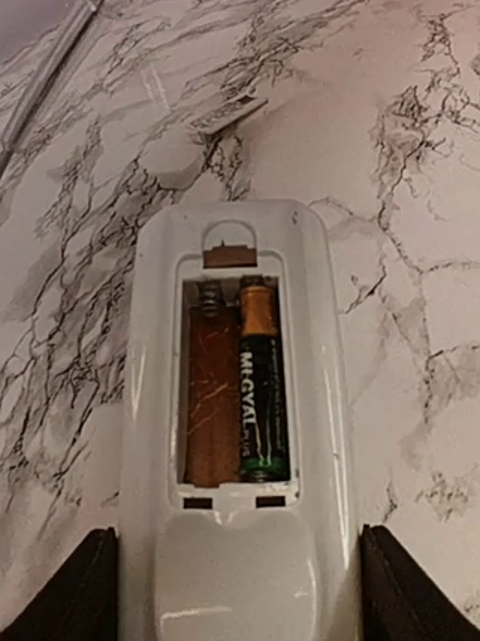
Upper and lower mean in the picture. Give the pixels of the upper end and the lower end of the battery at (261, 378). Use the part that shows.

(257, 276) and (264, 481)

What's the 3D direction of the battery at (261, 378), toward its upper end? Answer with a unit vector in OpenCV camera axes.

x=-0.02, y=-0.89, z=0.46

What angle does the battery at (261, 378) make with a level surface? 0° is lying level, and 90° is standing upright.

9°

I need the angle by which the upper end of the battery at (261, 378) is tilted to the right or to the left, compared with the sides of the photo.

Left by 2°

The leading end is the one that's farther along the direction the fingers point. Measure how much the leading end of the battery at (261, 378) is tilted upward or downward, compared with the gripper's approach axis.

Up by 36°

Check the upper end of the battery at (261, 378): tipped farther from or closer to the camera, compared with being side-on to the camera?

Farther

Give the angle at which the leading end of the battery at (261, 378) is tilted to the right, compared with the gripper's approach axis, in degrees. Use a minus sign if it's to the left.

0

